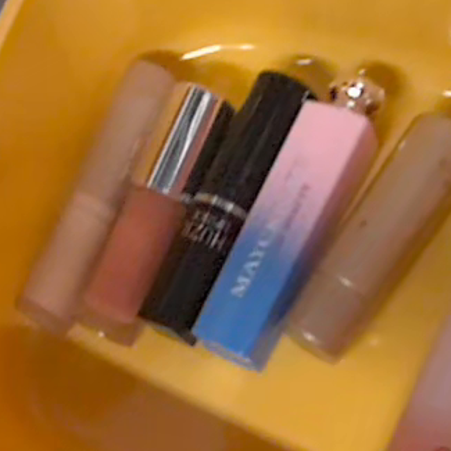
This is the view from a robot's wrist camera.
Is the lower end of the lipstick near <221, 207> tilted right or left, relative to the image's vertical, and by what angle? 26 deg left
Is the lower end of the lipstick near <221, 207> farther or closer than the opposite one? Closer
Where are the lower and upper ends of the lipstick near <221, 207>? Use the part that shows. <161, 328> and <286, 74>
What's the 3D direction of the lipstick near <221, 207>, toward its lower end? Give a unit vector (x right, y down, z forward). x=-0.44, y=0.87, z=-0.23
